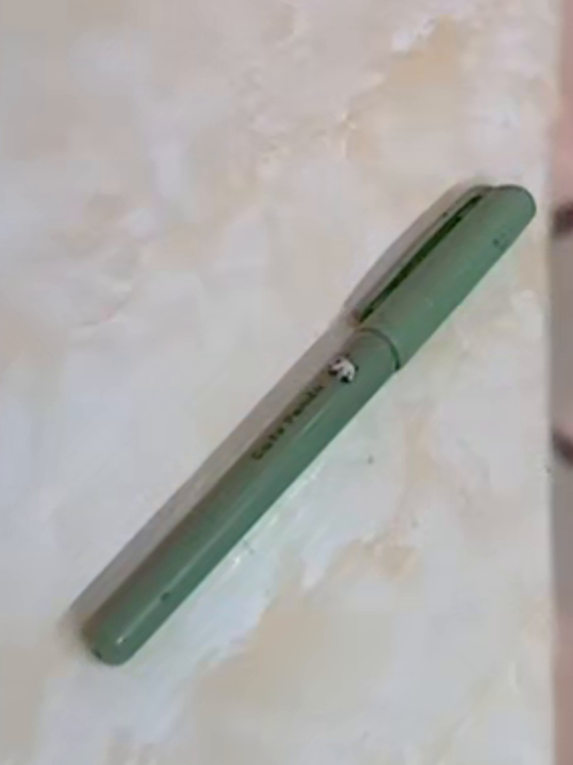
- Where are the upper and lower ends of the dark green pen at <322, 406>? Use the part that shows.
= <520, 184> and <98, 656>
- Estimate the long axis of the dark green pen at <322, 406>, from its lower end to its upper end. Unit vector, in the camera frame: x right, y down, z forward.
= (0.62, -0.63, 0.46)
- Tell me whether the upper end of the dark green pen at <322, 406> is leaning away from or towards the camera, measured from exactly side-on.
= away from the camera
